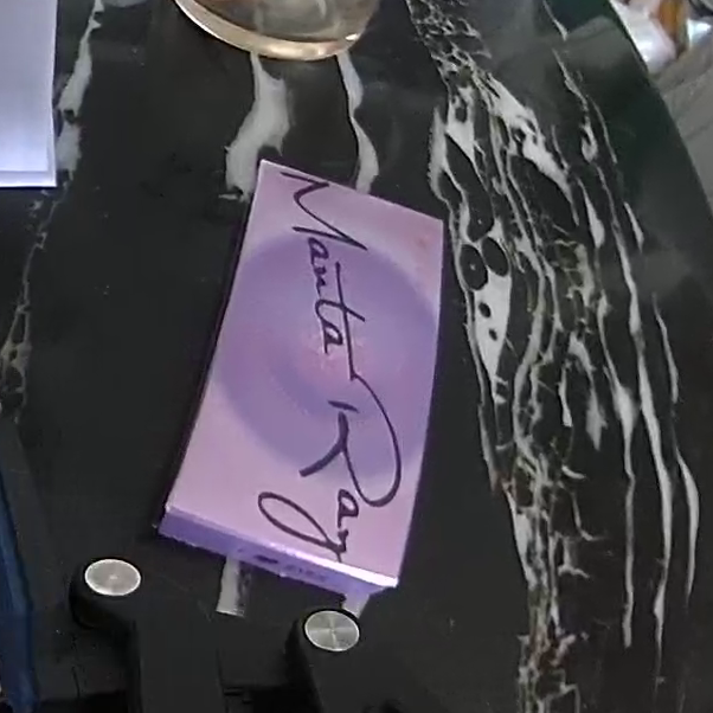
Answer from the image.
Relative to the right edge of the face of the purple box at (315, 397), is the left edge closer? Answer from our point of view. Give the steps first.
Normal (right, down, forward): (0.40, -0.43, -0.81)
Result: yes

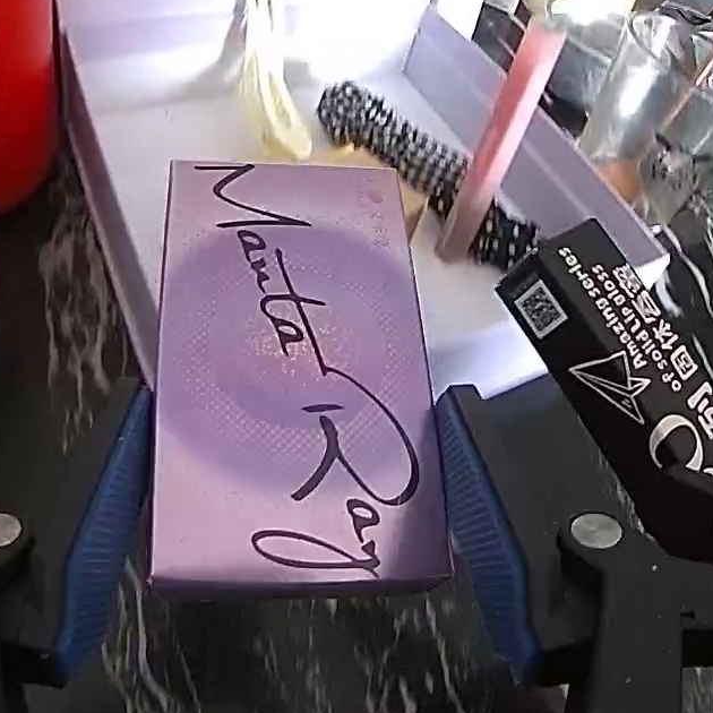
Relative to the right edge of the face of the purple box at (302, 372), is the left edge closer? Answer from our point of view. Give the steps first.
Normal (right, down, forward): (0.23, -0.42, -0.88)
Result: yes

